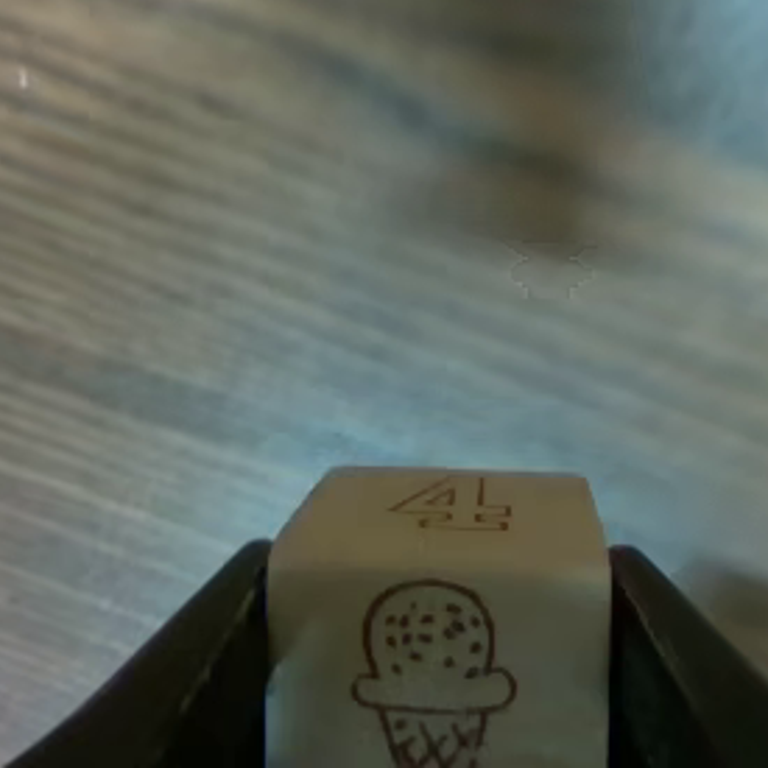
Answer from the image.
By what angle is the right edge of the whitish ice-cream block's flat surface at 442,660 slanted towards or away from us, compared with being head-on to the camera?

3° towards

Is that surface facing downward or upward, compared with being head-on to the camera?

Down

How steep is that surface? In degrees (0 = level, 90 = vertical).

12°

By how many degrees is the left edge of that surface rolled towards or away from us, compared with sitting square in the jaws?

3° away

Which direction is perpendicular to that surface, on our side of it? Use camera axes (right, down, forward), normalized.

[-0.11, 0.22, -0.97]

